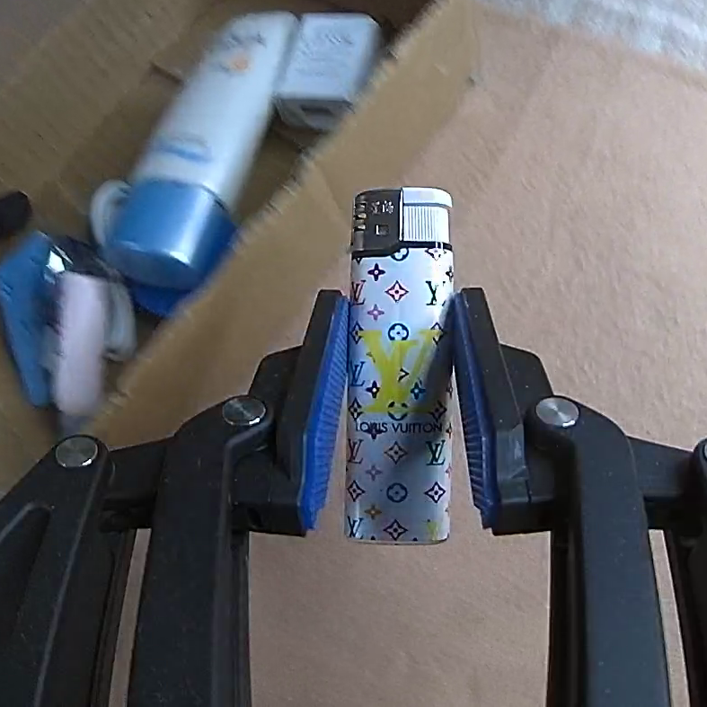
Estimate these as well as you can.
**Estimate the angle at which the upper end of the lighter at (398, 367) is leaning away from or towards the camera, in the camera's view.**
5° towards the camera

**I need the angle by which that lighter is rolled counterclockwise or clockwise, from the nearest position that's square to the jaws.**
3° clockwise

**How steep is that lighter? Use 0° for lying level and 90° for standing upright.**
14°

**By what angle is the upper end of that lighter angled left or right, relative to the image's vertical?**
3° right

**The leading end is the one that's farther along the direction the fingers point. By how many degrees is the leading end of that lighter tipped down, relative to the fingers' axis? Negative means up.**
-59

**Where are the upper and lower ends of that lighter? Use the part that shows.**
(406, 187) and (389, 544)

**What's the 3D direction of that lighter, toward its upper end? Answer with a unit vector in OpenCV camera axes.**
x=0.05, y=-1.00, z=-0.06

